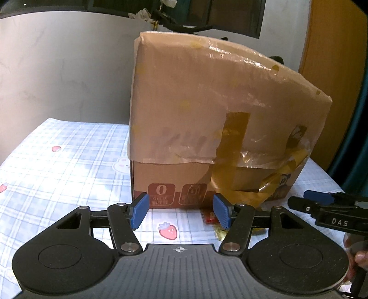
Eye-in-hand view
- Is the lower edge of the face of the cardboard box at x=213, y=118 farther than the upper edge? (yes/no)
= Yes.
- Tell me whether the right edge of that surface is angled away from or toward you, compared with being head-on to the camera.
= Away.
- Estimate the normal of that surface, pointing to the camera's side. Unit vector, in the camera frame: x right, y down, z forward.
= [0.12, 0.55, -0.82]
